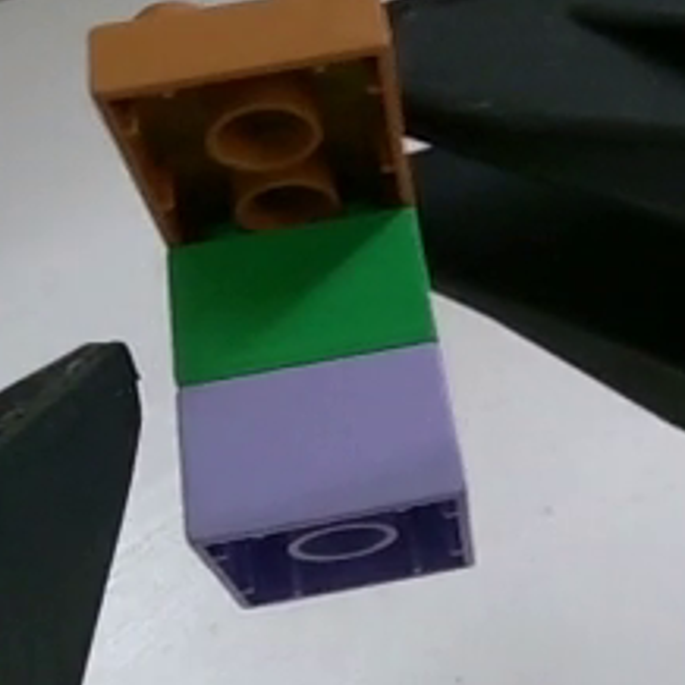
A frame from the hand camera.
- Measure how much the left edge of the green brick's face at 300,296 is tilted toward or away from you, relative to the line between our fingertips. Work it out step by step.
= Normal (right, down, forward): [-0.16, -0.38, -0.91]
Line between the fingertips: [0.99, 0.00, -0.10]
Result: Away from me by 4 degrees.
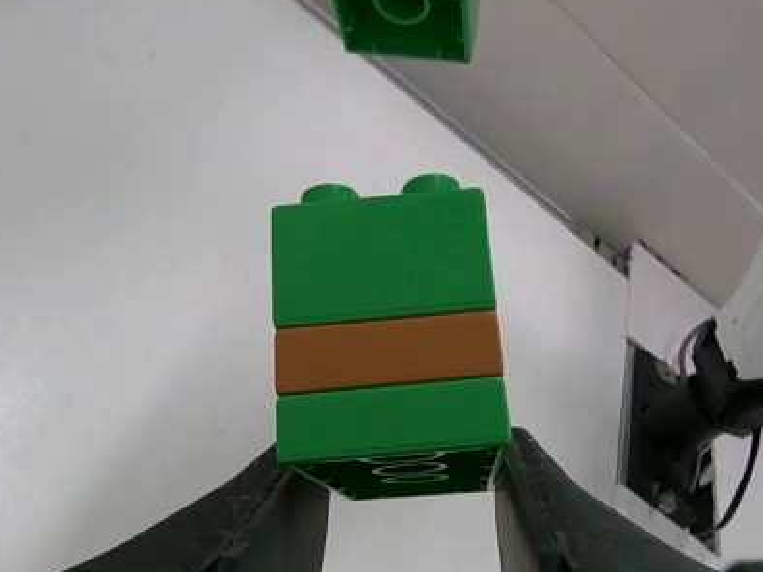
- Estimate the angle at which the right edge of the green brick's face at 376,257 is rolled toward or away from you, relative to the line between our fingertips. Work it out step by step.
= Normal (right, down, forward): [-0.11, -0.36, -0.93]
Line between the fingertips: [1.00, -0.01, -0.08]
Result: Toward me by 2 degrees.
